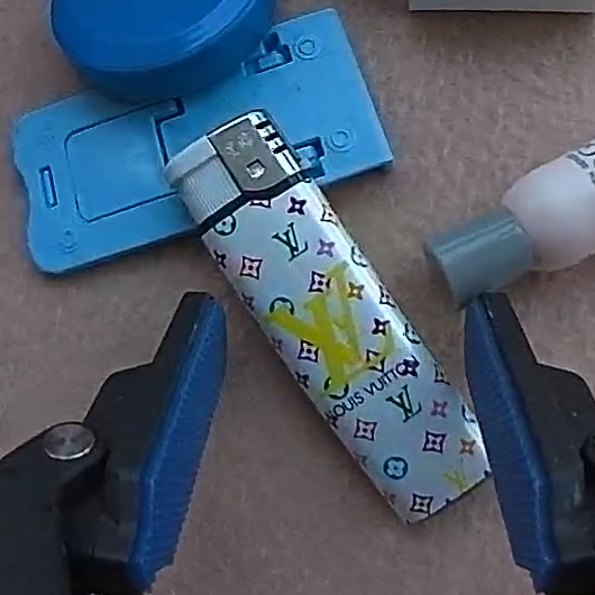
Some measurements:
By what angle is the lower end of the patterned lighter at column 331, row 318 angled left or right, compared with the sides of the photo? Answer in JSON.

{"direction": "right", "degrees": 35}

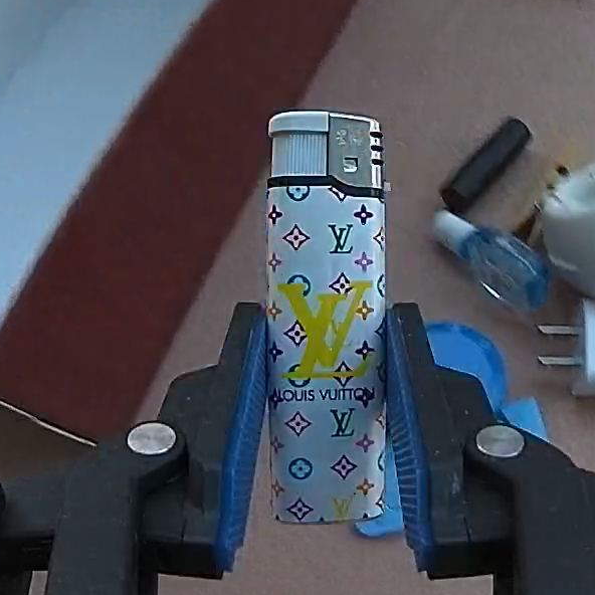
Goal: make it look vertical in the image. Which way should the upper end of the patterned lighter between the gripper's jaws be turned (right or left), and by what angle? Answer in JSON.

{"turn": "right", "degrees": 1}

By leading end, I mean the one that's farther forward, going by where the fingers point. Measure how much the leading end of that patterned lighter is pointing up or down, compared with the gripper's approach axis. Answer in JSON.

{"direction": "up", "degrees": 65}

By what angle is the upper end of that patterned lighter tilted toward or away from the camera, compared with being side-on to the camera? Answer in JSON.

{"direction": "toward", "degrees": 5}

